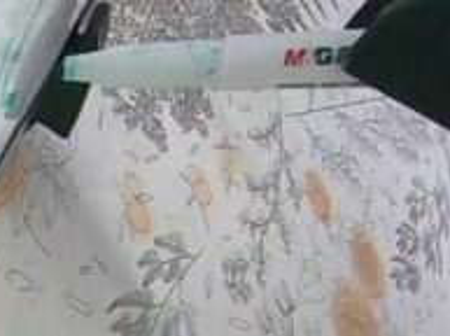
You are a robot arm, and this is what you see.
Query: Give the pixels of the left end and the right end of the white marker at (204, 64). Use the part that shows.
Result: (62, 68) and (364, 58)
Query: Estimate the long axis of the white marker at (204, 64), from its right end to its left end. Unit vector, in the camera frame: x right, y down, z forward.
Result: (-0.99, -0.10, 0.04)
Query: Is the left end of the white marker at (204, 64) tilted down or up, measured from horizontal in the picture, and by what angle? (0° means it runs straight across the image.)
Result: 2° down
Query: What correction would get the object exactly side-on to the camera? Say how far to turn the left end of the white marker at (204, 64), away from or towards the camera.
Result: turn it 4° towards the camera
